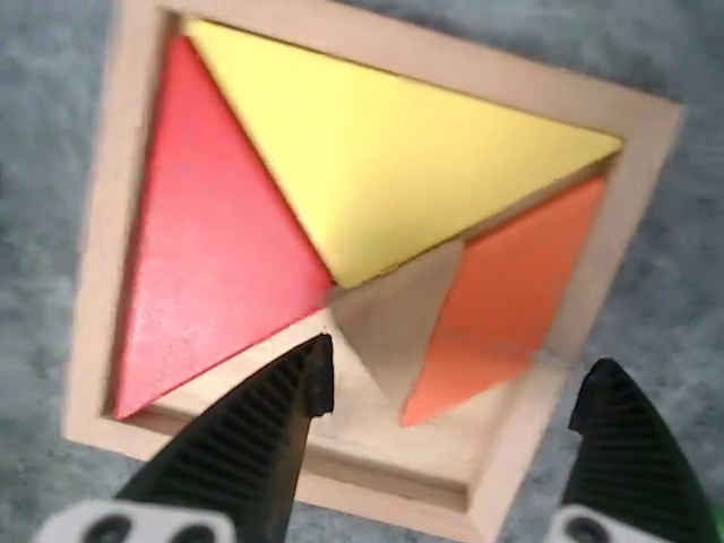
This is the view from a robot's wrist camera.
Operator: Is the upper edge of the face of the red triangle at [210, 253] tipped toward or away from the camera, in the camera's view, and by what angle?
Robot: 16° toward
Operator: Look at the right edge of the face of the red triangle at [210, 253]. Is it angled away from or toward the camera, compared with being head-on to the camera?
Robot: toward
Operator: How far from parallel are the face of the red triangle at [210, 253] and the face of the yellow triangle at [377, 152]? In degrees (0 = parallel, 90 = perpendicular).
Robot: 1°
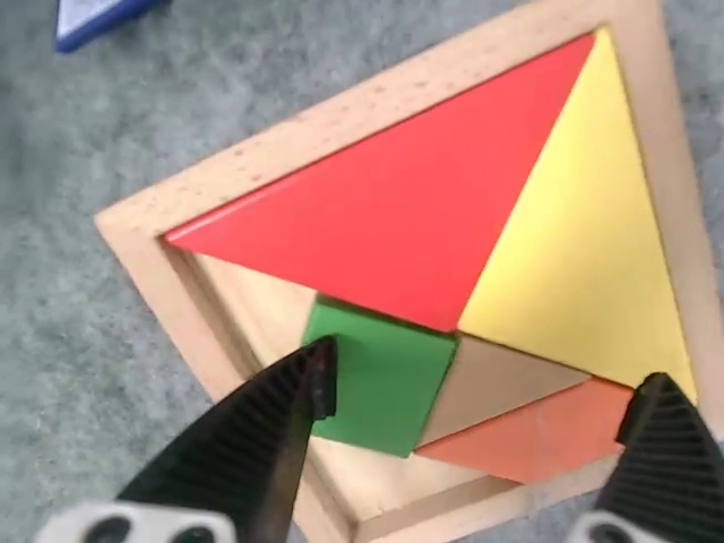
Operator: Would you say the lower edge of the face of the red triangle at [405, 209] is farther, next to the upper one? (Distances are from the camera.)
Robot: yes
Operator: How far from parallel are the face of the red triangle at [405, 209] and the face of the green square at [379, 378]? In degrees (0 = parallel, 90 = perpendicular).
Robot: 2°
